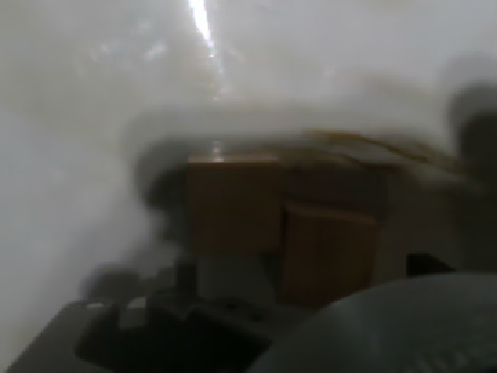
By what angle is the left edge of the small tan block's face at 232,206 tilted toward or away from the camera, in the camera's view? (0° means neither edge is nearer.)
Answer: 3 deg toward the camera.
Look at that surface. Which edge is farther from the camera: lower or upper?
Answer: The lower edge.
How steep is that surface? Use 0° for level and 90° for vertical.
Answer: 1 deg.
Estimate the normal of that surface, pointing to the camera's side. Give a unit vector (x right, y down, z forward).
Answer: (0.07, 0.18, -0.98)
